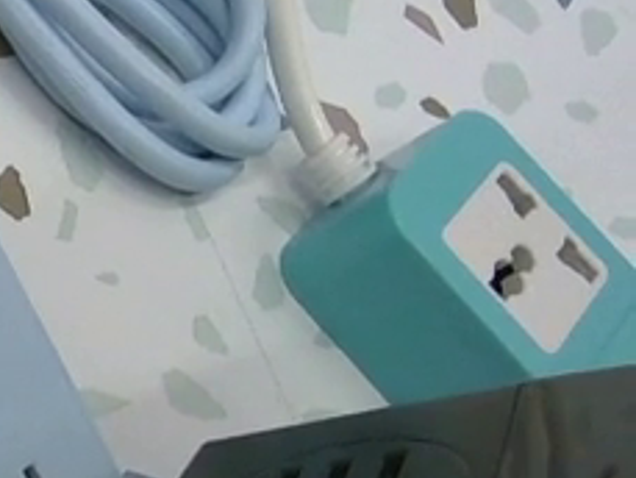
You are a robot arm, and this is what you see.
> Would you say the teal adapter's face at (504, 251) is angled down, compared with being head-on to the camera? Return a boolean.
false
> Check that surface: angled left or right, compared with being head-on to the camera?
right
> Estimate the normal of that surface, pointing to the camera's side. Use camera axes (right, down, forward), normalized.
x=0.65, y=-0.42, z=-0.63
